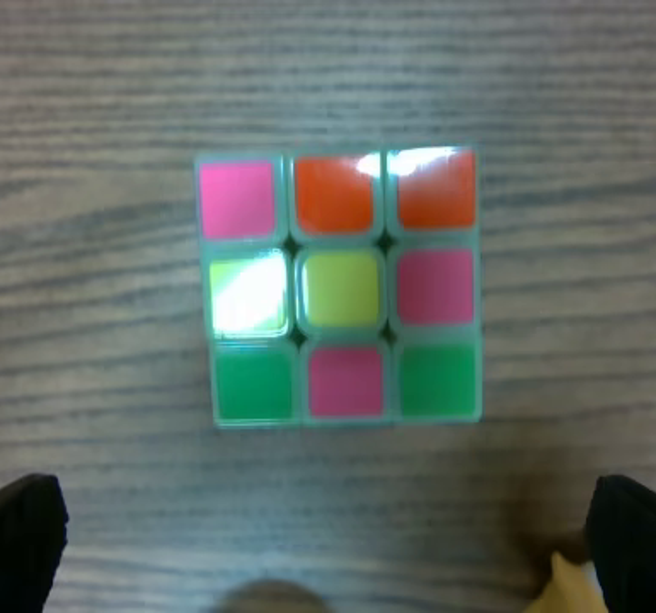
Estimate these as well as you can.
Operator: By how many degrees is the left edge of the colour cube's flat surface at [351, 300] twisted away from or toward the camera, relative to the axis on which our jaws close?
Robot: Away by 2°
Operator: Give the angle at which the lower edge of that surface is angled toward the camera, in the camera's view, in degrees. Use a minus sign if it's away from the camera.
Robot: -8
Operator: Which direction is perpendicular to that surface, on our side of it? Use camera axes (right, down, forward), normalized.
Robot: (-0.02, 0.14, -0.99)
